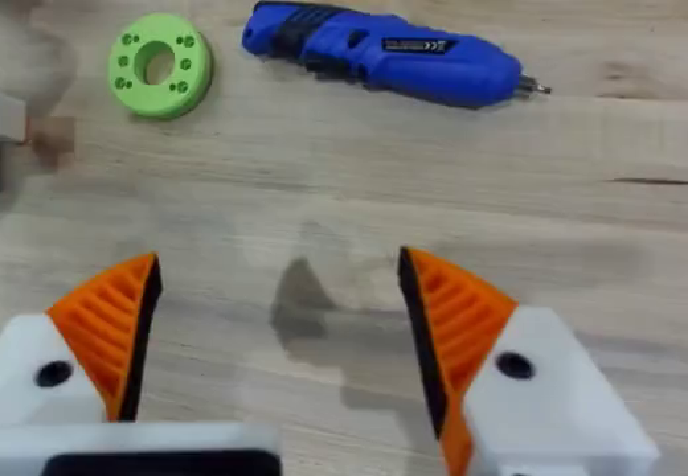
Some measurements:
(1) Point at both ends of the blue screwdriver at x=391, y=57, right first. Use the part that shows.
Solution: x=551, y=91 and x=244, y=26
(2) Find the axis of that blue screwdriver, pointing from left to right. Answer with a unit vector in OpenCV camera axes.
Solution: x=0.95, y=0.30, z=-0.09
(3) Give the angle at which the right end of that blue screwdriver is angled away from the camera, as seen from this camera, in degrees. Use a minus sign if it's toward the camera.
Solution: -6
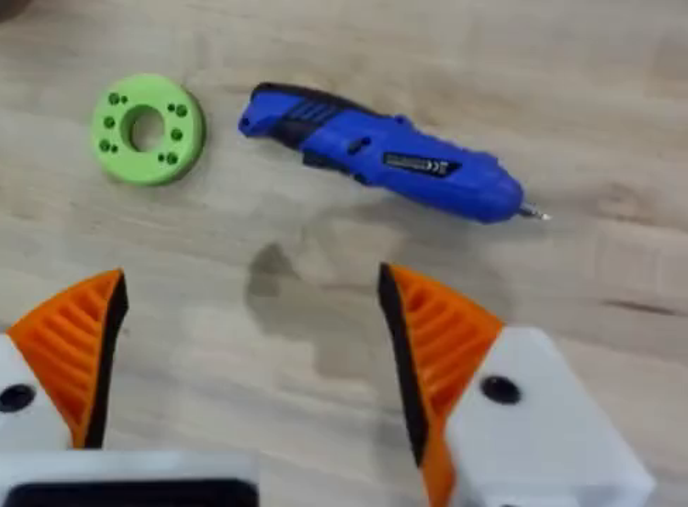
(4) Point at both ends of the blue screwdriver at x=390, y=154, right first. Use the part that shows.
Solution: x=547, y=218 and x=248, y=97
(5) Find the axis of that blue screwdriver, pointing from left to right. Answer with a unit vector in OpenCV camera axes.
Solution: x=0.91, y=0.42, z=-0.01
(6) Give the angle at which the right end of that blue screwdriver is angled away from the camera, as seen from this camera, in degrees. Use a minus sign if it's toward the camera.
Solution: -1
